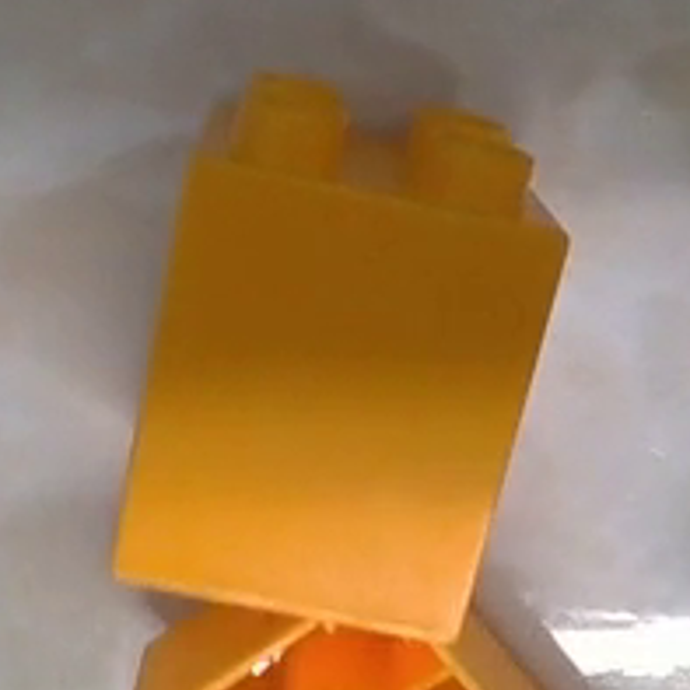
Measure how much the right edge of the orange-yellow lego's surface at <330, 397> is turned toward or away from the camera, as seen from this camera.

Away by 2°

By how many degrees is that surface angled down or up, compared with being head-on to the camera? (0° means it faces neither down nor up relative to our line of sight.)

Down by 18°

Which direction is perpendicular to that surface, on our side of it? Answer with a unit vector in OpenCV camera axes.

x=0.04, y=0.26, z=-0.96

